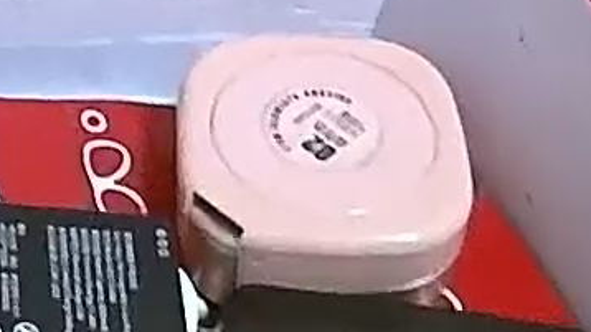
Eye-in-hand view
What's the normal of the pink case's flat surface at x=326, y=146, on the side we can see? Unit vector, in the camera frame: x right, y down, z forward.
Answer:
x=0.11, y=-0.65, z=-0.75
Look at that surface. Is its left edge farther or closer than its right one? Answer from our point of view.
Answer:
closer
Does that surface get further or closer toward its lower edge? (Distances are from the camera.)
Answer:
closer
